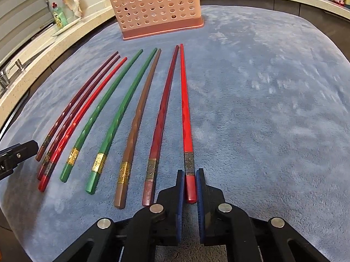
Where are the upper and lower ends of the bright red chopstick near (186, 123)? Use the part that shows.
(181, 43) and (192, 203)
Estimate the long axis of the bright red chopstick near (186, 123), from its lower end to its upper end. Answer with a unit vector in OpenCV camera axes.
(-0.01, -0.80, 0.60)
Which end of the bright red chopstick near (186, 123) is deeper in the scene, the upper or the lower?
the upper end
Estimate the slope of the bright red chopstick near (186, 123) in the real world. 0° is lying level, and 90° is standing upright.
0 degrees
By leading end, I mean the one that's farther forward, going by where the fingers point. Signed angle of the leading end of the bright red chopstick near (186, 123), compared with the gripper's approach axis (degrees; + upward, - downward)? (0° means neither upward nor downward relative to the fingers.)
39
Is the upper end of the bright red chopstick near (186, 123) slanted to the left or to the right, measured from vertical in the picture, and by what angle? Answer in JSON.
{"direction": "left", "degrees": 4}
